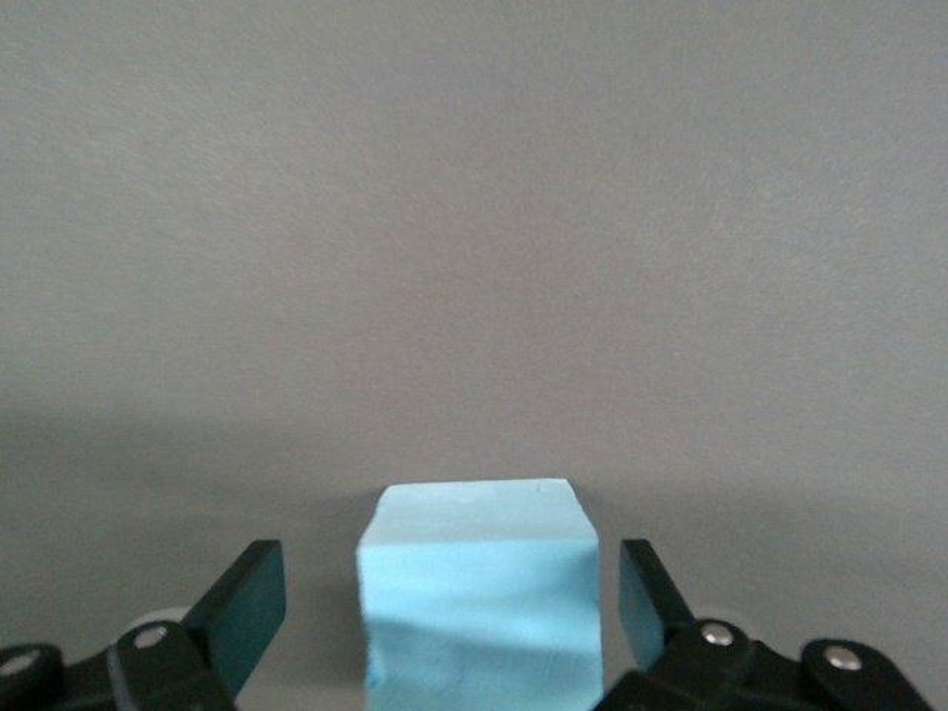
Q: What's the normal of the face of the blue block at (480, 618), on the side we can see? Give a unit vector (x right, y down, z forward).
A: x=0.02, y=0.01, z=-1.00
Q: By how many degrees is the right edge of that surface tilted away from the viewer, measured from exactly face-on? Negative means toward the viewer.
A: 2
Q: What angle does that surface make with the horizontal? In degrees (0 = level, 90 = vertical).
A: 2°
